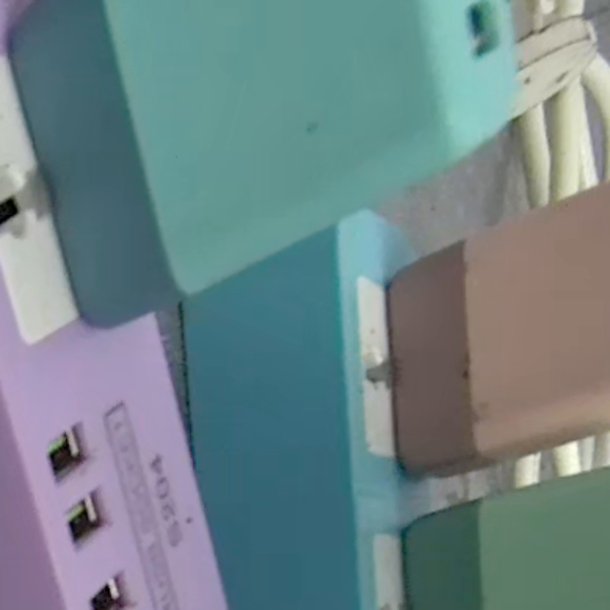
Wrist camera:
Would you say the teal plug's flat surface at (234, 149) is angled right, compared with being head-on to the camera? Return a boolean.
false
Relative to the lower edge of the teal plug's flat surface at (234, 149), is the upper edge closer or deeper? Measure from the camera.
closer
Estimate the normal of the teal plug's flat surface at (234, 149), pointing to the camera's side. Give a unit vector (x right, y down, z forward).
(-0.25, 0.23, -0.94)
